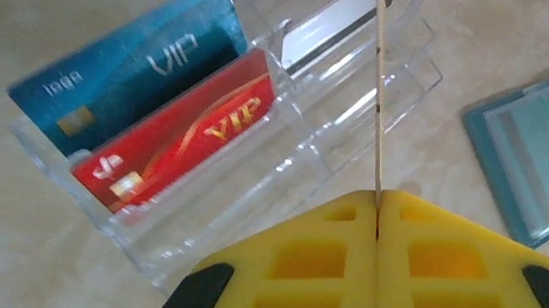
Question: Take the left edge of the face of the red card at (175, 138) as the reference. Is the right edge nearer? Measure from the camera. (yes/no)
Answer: no

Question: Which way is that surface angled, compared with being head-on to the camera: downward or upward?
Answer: downward

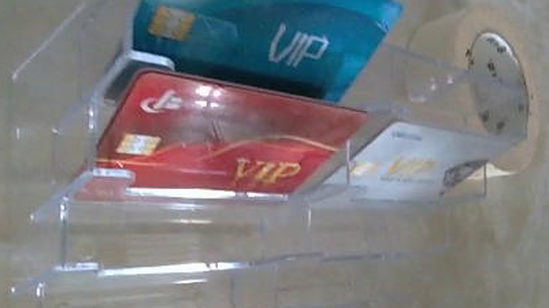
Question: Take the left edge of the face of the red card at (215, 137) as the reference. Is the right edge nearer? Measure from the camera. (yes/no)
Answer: no

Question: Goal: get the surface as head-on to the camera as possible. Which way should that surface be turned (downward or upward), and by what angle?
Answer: turn it 52° upward

